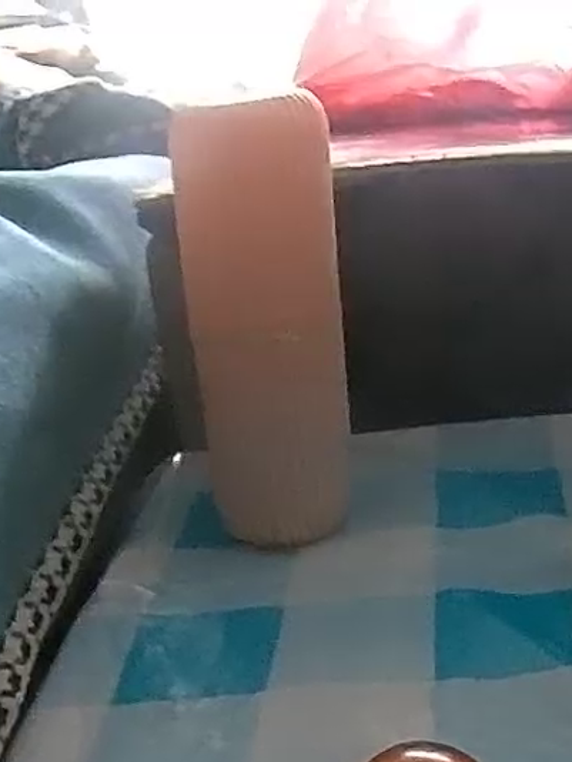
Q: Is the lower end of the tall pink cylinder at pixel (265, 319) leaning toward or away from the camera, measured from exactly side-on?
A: Away.
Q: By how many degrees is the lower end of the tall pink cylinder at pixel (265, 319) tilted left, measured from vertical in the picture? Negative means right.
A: -6
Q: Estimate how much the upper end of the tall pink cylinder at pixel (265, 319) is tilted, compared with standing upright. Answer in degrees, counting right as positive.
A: 2
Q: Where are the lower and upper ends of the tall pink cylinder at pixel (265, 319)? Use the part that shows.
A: (293, 546) and (244, 97)
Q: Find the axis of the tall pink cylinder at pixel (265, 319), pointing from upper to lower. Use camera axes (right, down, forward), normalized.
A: (0.12, 0.95, 0.29)
